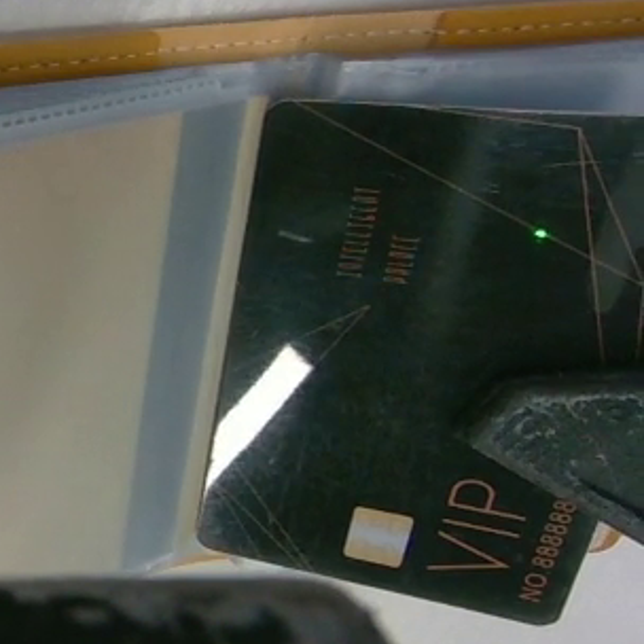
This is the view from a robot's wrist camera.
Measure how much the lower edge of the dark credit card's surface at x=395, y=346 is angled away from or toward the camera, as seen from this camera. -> 22° away from the camera.
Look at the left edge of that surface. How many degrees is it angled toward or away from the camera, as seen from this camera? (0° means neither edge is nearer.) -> 11° toward the camera.
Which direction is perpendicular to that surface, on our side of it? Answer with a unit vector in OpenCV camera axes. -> [0.12, 0.35, -0.93]
